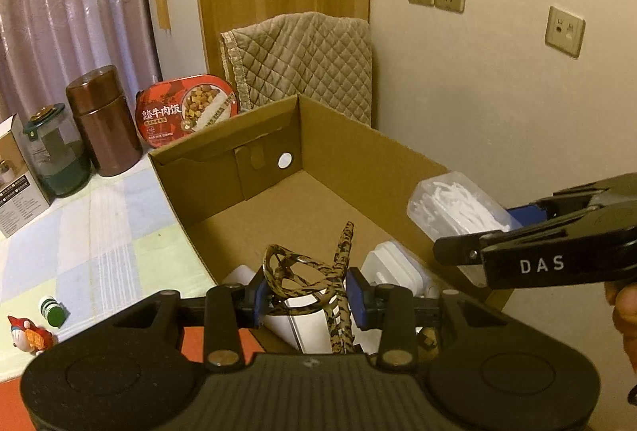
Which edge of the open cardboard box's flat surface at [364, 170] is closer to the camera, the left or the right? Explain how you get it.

Normal (right, down, forward): x=-0.77, y=0.47, z=-0.44
Result: Right

